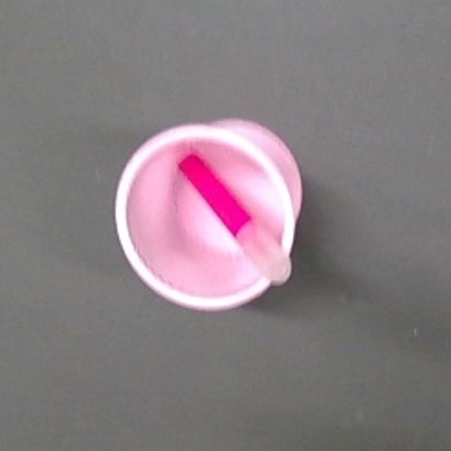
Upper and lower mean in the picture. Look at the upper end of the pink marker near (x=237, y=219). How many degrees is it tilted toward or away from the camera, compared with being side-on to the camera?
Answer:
49 degrees away from the camera.
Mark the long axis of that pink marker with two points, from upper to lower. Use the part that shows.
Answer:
(x=184, y=157) and (x=287, y=279)
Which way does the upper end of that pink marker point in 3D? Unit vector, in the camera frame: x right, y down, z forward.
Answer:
(-0.42, -0.51, 0.75)
